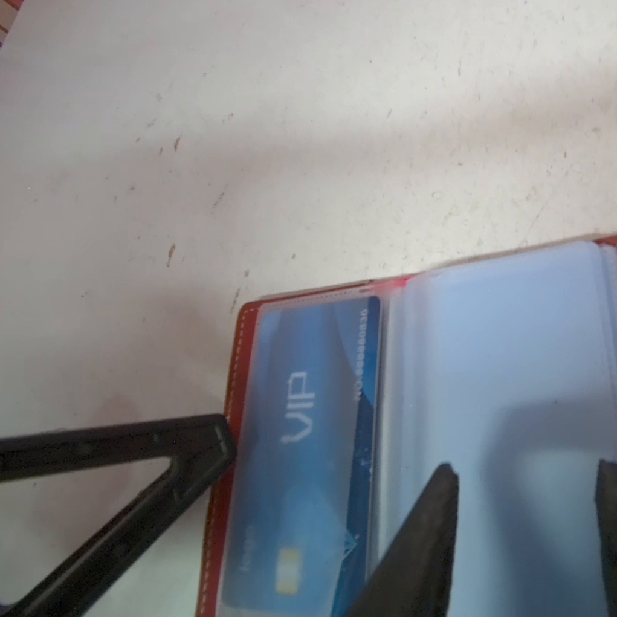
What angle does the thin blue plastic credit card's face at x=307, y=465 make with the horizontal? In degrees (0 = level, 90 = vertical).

1°

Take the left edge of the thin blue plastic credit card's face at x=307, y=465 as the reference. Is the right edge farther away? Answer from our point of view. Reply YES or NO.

NO

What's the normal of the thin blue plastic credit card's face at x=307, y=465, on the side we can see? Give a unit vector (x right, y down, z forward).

x=-0.72, y=-0.18, z=-0.67

